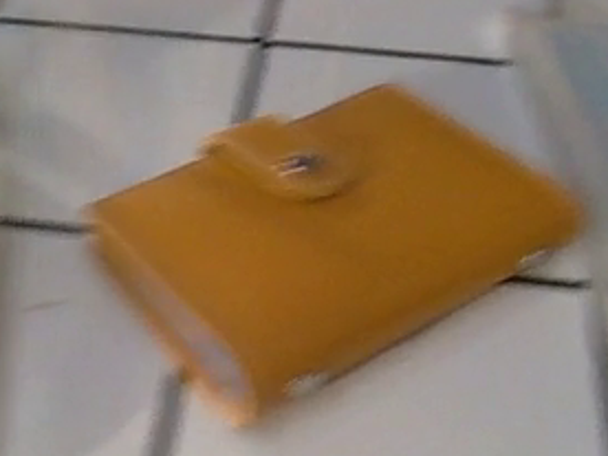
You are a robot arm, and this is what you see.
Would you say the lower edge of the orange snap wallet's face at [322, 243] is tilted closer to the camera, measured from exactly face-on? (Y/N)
Y

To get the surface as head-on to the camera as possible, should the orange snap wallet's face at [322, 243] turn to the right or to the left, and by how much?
turn it to the left by 9°

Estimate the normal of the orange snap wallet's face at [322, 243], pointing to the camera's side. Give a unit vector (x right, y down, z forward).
(0.10, -0.70, -0.71)

